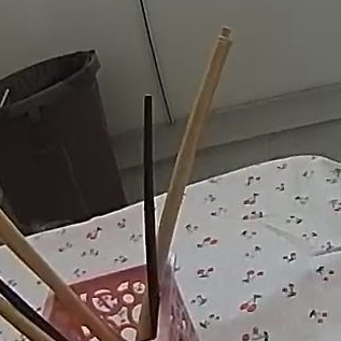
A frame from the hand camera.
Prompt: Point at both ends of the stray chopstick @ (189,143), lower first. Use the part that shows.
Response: (157,262) and (228,27)

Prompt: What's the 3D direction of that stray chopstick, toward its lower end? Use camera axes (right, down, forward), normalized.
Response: (-0.26, 0.91, 0.32)

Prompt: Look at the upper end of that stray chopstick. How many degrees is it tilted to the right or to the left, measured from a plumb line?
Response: 32 degrees right.

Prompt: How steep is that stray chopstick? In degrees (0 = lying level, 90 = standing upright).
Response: 58 degrees.

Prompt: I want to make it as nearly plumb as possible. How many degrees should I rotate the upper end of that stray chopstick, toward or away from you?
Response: Turn it 2 degrees toward me.

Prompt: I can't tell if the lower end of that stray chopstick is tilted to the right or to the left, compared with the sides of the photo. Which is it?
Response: Left.

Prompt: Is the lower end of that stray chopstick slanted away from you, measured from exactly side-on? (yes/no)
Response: Yes.

